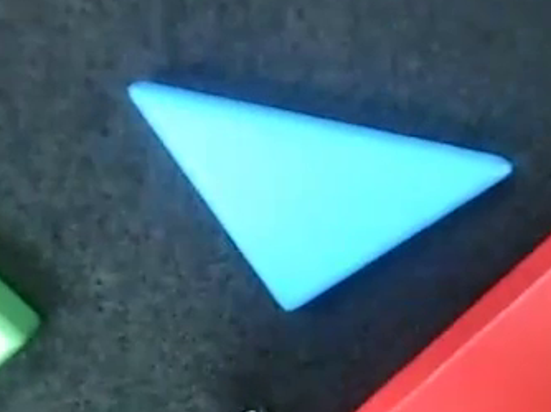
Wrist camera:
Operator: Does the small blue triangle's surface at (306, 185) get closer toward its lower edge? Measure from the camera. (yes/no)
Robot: No
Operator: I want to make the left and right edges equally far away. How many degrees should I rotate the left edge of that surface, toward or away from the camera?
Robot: 0°
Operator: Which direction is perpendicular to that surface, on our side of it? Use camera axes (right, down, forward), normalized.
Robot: (-0.05, 0.22, -0.97)
